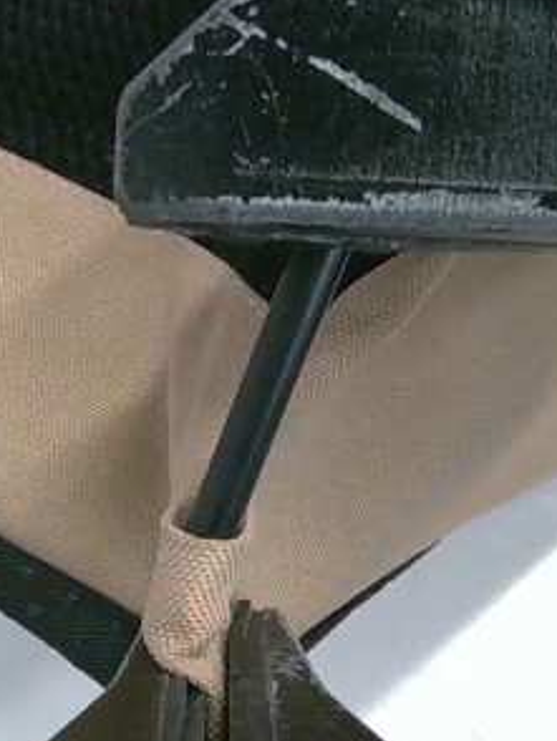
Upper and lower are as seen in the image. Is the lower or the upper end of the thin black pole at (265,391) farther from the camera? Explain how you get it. Ends: upper (325,237); lower (208,540)
Axis, lower to upper (right, down, forward): [0.35, -0.92, -0.18]
Result: the lower end
